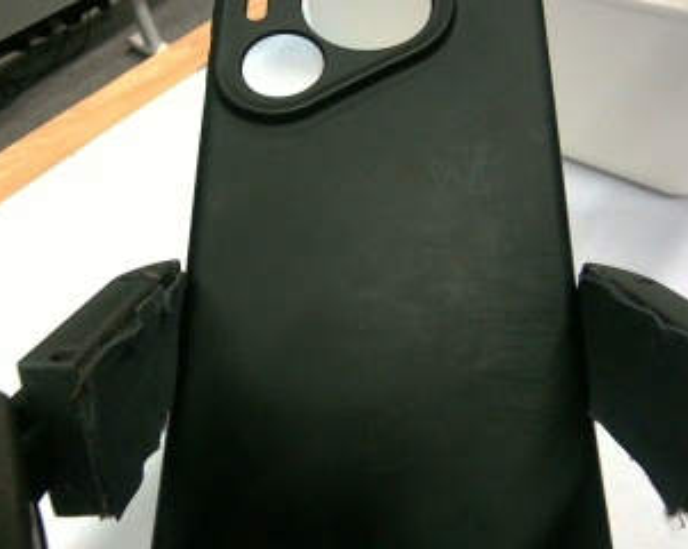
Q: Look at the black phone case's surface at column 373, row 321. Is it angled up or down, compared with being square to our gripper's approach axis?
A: up
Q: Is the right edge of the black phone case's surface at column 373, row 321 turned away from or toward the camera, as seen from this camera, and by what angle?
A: away by 6°
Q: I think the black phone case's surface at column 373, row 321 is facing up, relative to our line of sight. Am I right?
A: yes
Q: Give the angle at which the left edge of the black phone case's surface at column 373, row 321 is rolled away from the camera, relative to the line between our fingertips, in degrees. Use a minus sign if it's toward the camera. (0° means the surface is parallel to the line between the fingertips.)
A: -1
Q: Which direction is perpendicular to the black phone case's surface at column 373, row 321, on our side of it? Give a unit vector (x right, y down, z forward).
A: (0.05, -0.28, -0.96)
